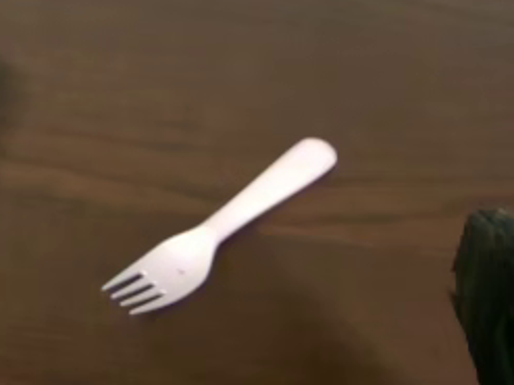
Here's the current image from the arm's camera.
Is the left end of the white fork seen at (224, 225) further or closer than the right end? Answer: closer
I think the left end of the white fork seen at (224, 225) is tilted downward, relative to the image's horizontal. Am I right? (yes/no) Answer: yes
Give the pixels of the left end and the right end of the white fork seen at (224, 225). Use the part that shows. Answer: (118, 313) and (326, 140)
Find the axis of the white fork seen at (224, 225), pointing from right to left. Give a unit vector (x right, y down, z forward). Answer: [-0.58, 0.48, -0.66]
